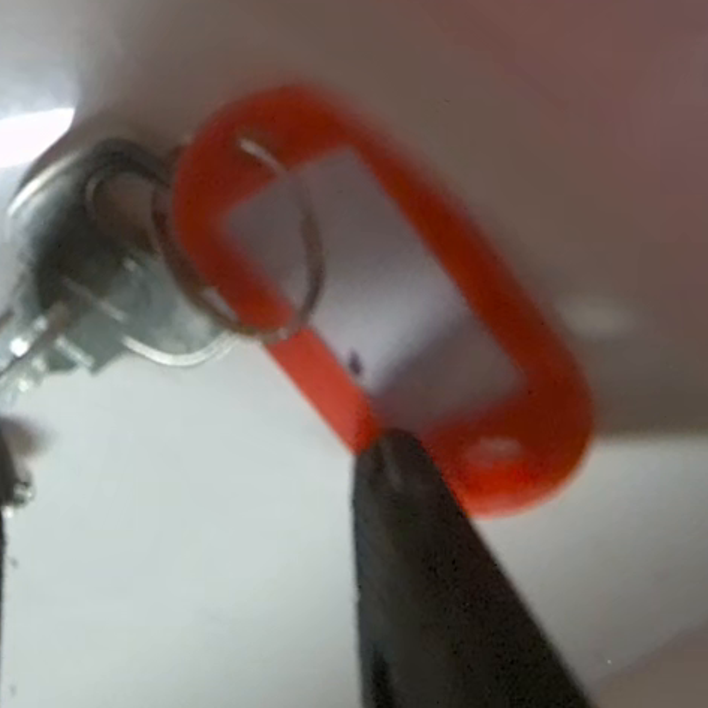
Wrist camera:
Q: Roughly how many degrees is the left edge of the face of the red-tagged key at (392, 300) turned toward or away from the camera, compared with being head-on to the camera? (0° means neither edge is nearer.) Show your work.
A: Normal (right, down, forward): [-0.07, 0.72, -0.69]
Result: Away by 3 deg
